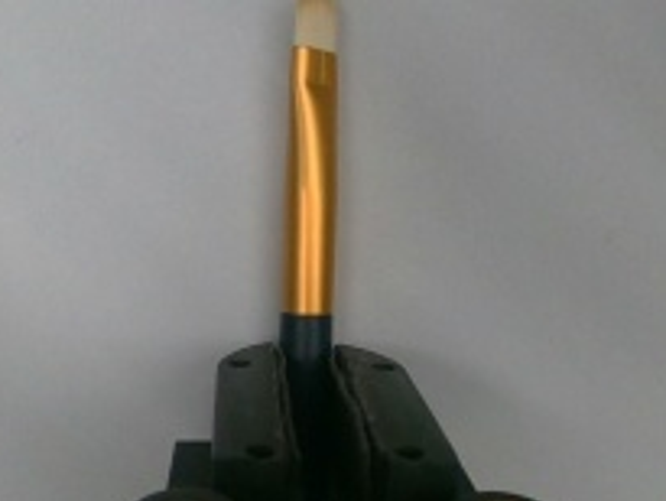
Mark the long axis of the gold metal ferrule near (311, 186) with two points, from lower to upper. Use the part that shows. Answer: (307, 313) and (316, 47)
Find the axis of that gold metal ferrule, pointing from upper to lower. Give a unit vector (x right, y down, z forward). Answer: (-0.03, 1.00, -0.03)
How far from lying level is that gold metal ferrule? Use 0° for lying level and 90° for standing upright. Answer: 0 degrees
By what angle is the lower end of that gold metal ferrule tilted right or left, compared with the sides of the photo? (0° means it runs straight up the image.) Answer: left by 2 degrees
